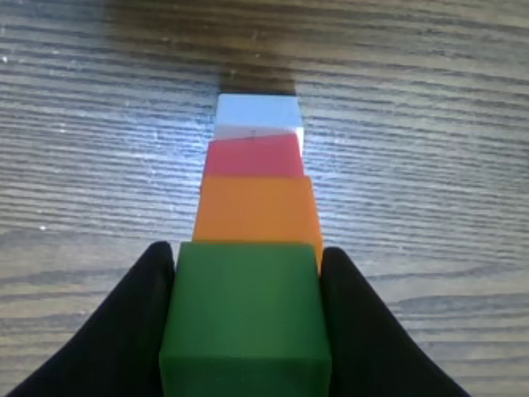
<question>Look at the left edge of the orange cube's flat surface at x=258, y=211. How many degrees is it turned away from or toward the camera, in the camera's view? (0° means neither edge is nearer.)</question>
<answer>1° away from the camera</answer>
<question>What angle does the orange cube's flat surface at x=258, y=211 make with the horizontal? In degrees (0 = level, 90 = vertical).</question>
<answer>83°</answer>
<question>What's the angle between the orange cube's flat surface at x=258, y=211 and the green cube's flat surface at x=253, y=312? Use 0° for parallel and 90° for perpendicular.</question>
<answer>3°</answer>
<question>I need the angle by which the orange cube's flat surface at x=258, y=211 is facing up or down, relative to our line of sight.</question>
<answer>51° up</answer>
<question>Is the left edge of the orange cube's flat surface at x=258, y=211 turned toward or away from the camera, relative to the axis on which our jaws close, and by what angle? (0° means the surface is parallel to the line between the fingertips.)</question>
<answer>2° away from the camera</answer>
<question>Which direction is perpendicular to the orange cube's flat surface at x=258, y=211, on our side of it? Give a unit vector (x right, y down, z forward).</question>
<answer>x=0.00, y=-0.79, z=-0.61</answer>
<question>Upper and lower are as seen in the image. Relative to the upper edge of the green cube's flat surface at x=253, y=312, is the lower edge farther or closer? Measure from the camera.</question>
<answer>Closer</answer>
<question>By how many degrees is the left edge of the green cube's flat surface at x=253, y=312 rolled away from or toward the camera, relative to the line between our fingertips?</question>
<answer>2° away from the camera</answer>
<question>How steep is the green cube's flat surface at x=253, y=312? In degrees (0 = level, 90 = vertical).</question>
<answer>80°</answer>
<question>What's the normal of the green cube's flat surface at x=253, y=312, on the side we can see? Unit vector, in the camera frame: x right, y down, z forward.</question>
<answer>x=0.02, y=-0.76, z=-0.65</answer>
